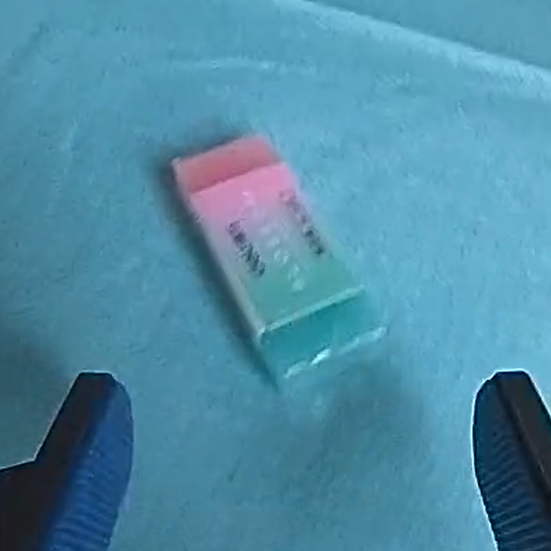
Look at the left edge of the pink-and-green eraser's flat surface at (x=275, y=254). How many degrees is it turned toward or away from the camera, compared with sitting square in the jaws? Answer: toward by 5°
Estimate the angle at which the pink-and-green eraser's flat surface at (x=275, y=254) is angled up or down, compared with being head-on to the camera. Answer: up by 32°
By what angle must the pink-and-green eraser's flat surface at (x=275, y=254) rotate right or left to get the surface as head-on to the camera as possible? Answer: turn it left by 4°
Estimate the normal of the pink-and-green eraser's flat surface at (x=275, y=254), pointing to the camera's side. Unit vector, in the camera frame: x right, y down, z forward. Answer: (0.06, -0.51, -0.86)
